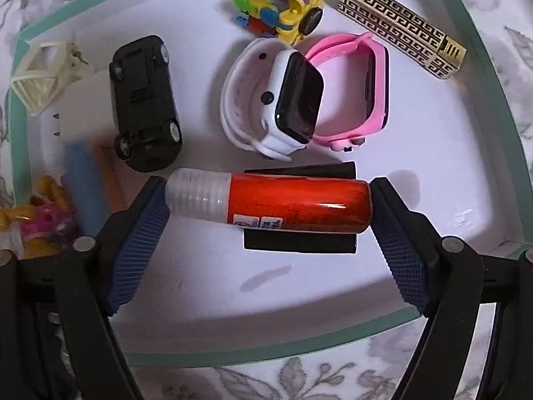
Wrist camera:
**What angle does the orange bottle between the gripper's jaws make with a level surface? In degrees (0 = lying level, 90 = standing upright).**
5 degrees

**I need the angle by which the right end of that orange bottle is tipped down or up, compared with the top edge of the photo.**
6 degrees down

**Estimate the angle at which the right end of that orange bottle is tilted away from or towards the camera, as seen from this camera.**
0 degrees

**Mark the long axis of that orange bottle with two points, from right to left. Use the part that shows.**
(371, 209) and (166, 189)

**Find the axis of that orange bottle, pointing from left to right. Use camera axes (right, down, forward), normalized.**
x=0.99, y=0.10, z=-0.01

